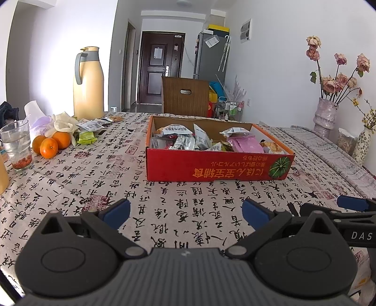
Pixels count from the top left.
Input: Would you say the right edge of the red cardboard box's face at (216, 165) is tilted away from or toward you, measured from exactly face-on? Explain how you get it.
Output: Normal (right, down, forward): [0.14, 0.50, -0.85]
Result: Away.
